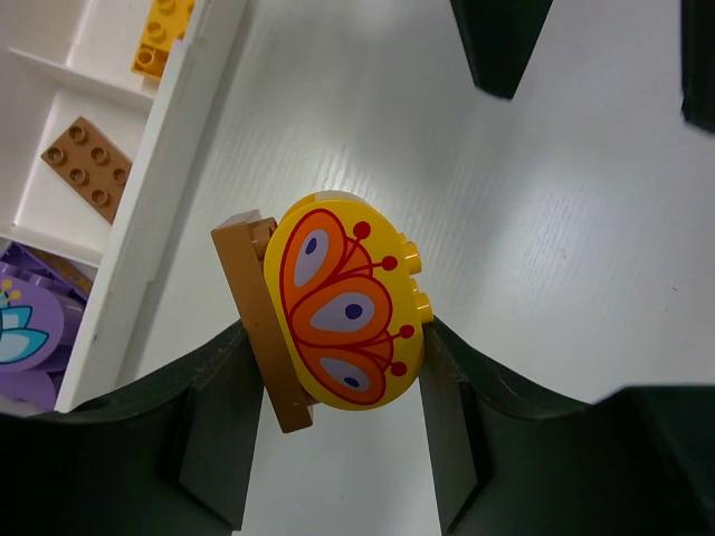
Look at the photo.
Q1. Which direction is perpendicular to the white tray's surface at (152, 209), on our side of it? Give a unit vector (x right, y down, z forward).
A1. [0.94, 0.31, 0.13]

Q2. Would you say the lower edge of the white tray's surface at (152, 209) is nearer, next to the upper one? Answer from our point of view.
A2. No.

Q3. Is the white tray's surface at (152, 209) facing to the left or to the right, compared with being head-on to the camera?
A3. To the right.

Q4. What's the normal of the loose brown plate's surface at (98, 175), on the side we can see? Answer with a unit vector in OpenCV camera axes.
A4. [0.04, 0.01, -1.00]

